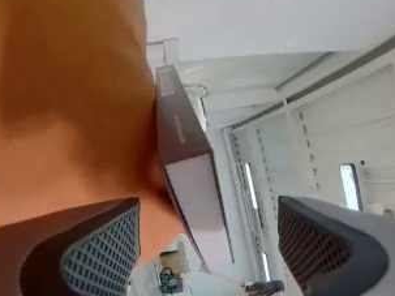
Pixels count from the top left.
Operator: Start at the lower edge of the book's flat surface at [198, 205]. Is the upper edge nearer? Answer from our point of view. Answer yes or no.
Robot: yes
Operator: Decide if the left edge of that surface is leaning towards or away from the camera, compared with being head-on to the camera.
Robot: towards the camera
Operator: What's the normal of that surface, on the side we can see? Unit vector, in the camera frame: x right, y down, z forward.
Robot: (0.16, 0.62, -0.77)
